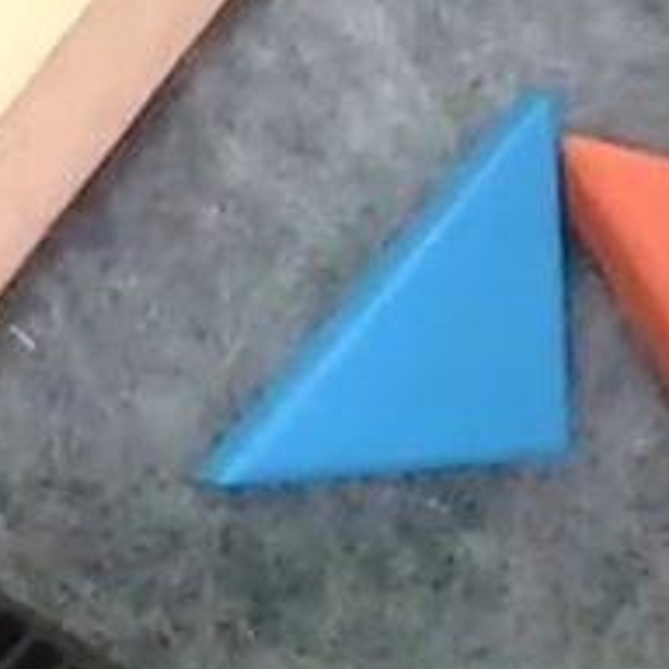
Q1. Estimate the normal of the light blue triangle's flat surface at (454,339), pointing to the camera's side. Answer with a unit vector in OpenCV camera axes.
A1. (0.26, -0.07, -0.96)

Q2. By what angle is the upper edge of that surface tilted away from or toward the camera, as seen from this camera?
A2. away by 4 degrees

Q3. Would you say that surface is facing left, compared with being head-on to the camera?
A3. no

